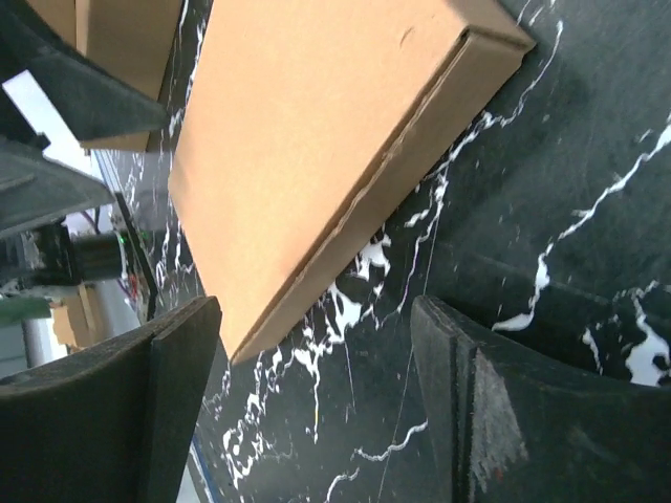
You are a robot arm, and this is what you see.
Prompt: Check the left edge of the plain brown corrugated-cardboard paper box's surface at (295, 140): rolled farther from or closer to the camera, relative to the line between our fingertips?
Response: Farther from the camera.

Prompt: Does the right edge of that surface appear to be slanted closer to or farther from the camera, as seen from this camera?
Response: Closer to the camera.

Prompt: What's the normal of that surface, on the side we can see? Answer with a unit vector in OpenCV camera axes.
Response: x=-0.78, y=0.13, z=-0.61

